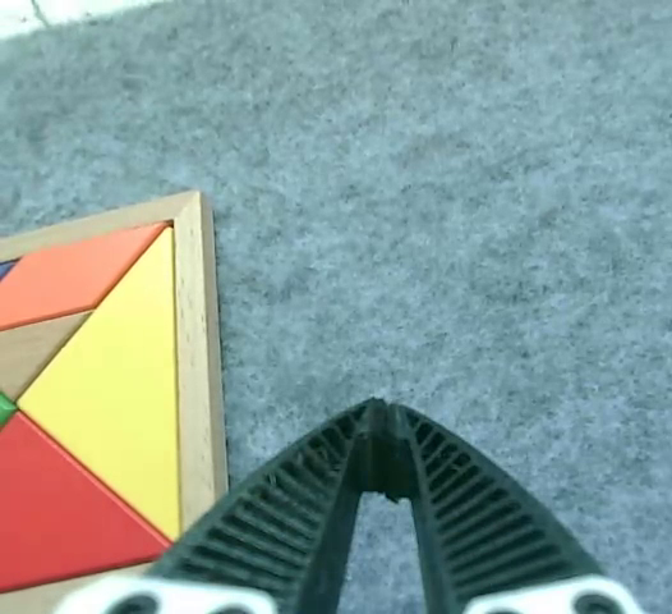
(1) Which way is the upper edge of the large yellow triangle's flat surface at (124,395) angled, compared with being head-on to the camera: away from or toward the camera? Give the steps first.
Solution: Normal (right, down, forward): [-0.26, -0.37, -0.89]
Result: away
